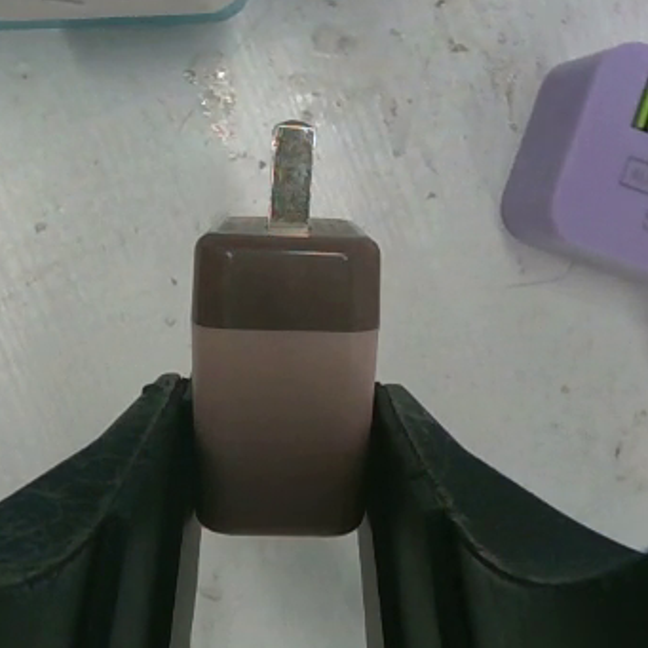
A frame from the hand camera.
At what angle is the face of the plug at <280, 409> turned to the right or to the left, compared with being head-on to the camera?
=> right by 1°
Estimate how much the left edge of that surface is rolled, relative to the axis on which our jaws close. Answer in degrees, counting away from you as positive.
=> -2
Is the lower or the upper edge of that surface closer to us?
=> upper
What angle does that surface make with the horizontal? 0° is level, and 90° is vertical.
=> 8°
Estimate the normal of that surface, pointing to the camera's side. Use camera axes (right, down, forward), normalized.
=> [0.07, 0.25, -0.97]
